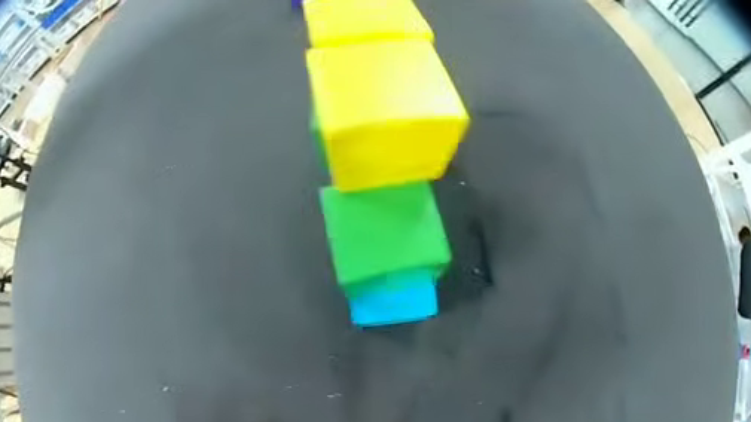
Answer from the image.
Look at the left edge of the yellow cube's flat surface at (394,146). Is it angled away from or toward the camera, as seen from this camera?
toward
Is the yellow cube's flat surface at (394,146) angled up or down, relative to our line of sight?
down
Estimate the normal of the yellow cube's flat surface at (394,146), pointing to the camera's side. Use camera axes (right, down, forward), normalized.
x=0.19, y=0.89, z=-0.41
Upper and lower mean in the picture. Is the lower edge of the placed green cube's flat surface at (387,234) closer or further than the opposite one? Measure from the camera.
closer
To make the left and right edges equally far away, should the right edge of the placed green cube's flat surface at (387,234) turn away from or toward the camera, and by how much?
turn it toward the camera by 2°
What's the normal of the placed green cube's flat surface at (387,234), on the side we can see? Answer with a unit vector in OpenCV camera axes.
x=0.00, y=-0.38, z=-0.93
